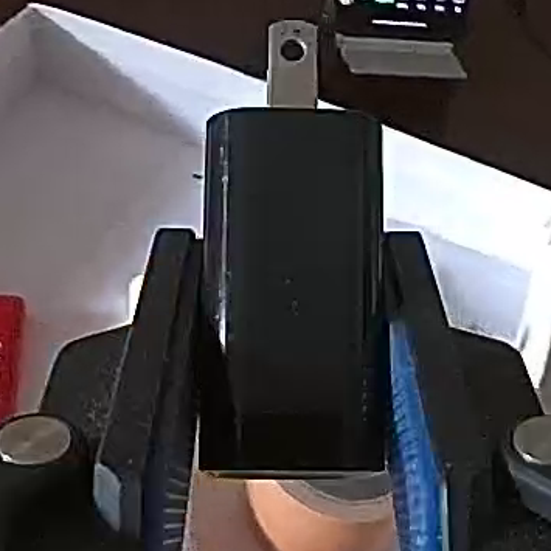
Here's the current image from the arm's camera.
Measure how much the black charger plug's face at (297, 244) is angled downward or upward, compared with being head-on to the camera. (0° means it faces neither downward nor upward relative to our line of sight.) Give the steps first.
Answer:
Normal (right, down, forward): (0.10, -0.17, -0.98)
Result: Up by 12 degrees
